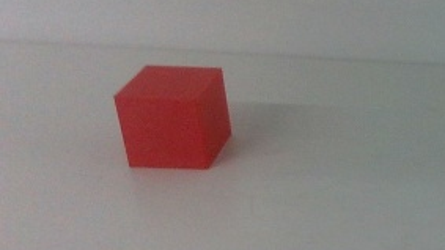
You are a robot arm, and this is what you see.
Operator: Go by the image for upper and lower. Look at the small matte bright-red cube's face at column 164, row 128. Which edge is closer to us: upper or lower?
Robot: The upper edge
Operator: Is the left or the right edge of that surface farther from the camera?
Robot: The left edge
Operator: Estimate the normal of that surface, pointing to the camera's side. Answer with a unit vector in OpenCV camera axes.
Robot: (-0.24, 0.47, -0.85)
